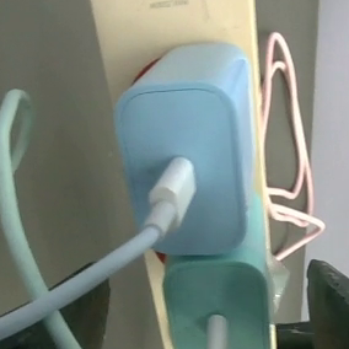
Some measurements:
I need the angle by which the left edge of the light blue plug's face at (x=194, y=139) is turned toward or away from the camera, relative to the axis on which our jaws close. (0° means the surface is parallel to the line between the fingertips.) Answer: away by 6 degrees
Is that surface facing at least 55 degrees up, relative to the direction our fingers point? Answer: no
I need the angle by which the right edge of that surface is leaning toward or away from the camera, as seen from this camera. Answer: toward by 8 degrees
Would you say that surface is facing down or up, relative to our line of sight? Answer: down
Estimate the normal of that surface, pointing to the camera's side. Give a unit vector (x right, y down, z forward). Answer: [-0.18, 0.24, -0.95]
